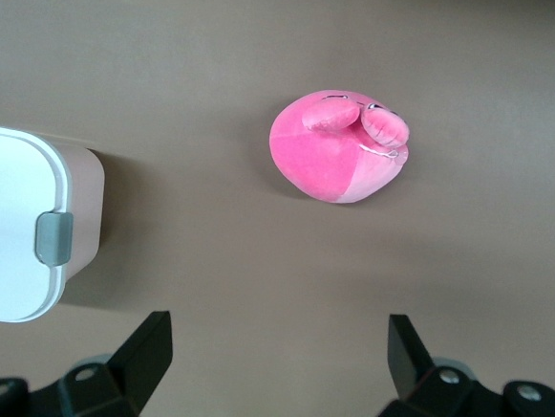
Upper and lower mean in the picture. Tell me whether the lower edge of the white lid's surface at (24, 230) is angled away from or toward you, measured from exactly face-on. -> away
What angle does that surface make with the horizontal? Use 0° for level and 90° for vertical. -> 2 degrees
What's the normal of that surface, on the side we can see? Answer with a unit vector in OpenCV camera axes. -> x=-0.02, y=0.19, z=-0.98
